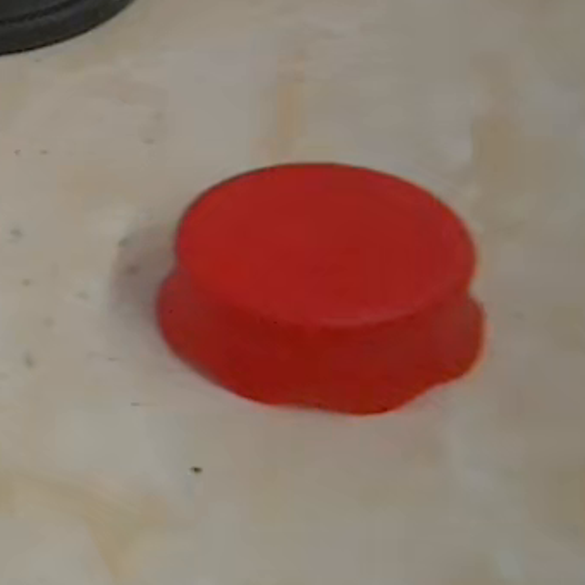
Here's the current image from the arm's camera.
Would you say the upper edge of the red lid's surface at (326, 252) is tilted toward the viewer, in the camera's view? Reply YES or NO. NO
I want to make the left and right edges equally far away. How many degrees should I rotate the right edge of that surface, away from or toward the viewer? turn it toward the viewer by 7 degrees
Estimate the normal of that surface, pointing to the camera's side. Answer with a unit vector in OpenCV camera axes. [0.09, -0.68, -0.73]
